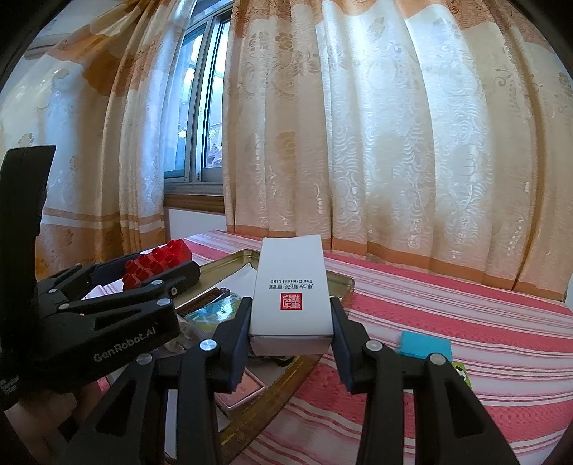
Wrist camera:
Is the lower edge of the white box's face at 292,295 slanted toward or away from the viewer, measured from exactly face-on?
toward the viewer
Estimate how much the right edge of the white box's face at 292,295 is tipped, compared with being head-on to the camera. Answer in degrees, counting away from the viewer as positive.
-2
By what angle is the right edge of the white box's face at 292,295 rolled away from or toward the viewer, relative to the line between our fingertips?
toward the viewer by 3 deg
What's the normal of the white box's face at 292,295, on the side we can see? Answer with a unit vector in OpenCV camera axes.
(-0.05, -0.80, -0.60)
